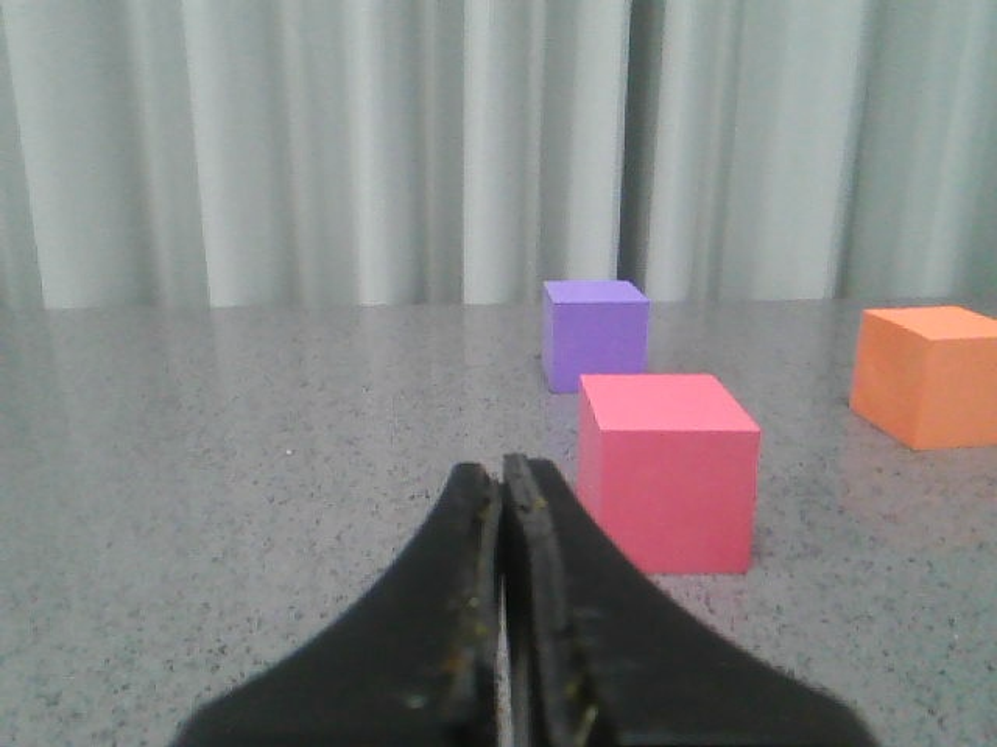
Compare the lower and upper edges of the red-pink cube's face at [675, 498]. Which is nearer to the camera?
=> upper
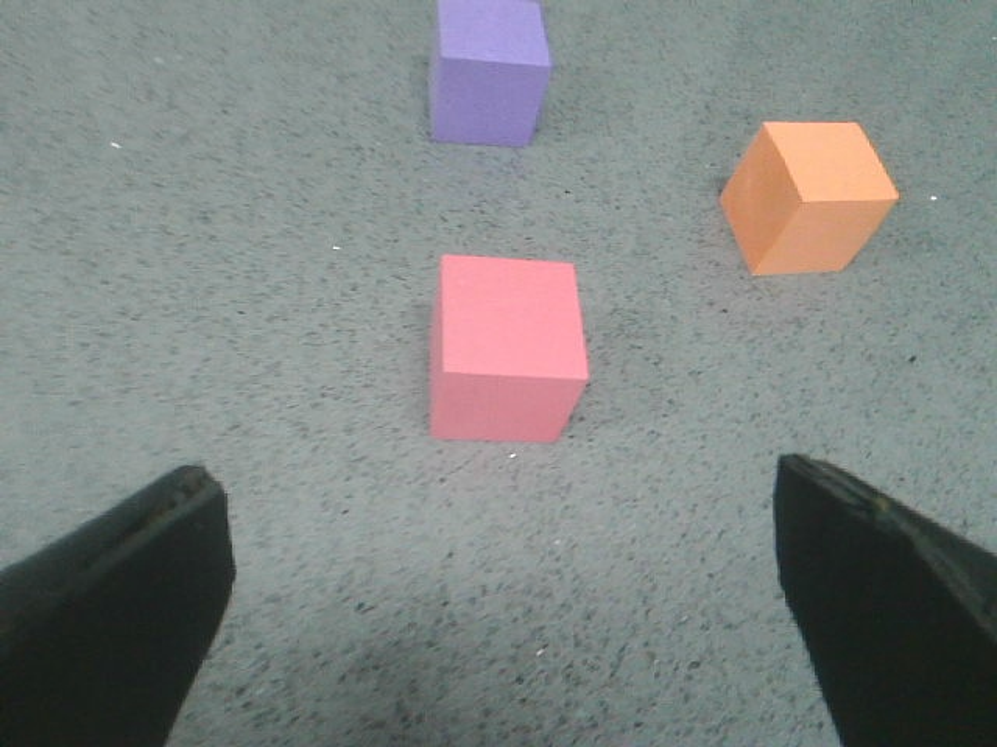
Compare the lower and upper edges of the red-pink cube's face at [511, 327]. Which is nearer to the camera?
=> lower
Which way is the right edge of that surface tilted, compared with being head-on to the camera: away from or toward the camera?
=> away
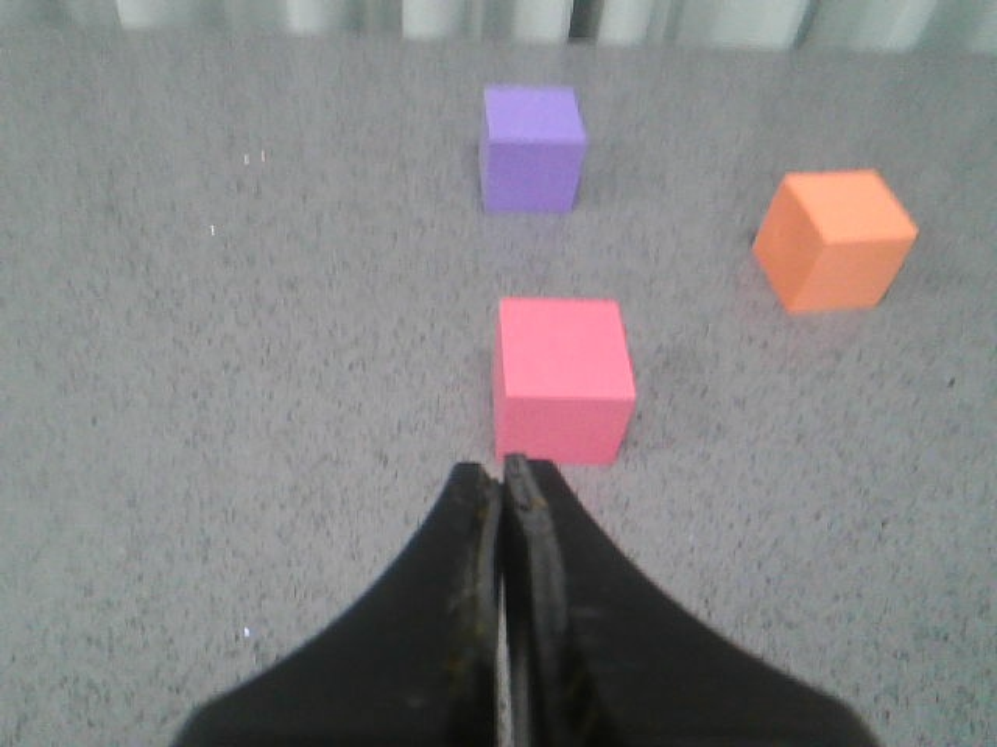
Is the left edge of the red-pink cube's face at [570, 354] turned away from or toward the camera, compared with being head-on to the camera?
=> toward
